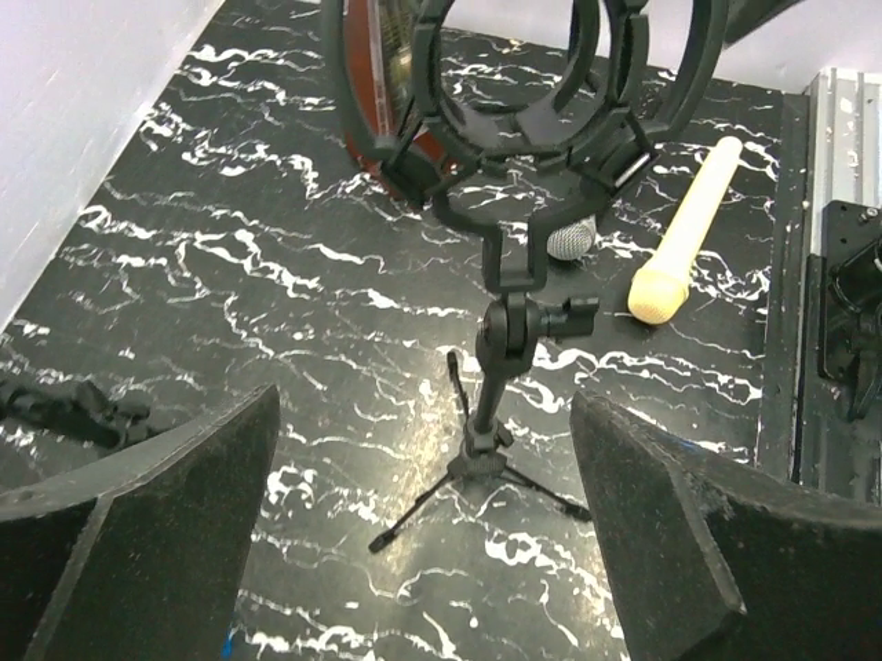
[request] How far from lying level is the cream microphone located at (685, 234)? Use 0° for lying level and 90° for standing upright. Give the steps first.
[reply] Ends: lower (641, 320); upper (734, 137)
Axis, upper to lower (right, down, forward): (-0.53, 0.74, -0.42)
Up: (-0.01, -0.40, -0.92)
Result: 6 degrees
